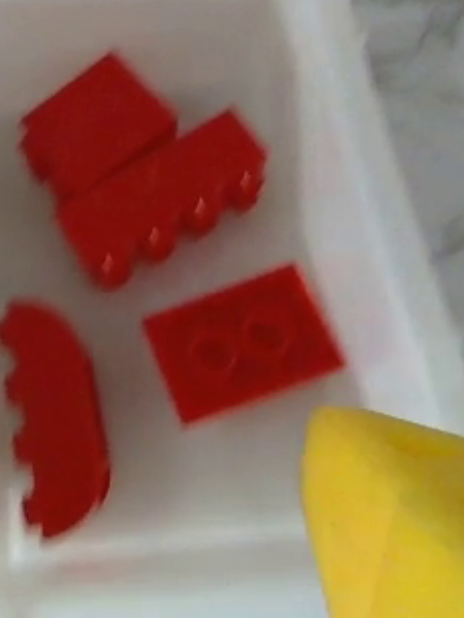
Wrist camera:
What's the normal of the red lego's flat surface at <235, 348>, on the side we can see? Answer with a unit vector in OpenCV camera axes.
x=0.17, y=-0.15, z=-0.97
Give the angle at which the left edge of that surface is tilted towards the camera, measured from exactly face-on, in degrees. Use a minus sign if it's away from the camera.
10
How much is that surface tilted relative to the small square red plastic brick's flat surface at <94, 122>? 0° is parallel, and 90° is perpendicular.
8°
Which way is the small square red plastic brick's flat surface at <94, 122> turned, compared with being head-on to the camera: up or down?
Up
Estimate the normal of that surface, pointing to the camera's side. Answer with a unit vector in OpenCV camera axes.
x=0.03, y=-0.17, z=-0.99
